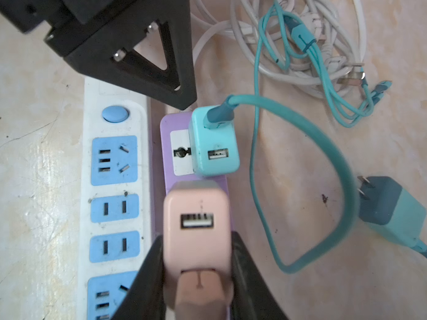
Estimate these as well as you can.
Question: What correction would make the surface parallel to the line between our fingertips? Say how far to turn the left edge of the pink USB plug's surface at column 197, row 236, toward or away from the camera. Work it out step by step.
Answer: Normal (right, down, forward): x=0.10, y=-0.03, z=-0.99
Line between the fingertips: x=1.00, y=-0.01, z=0.09
Result: turn it away from the camera by 1 degree

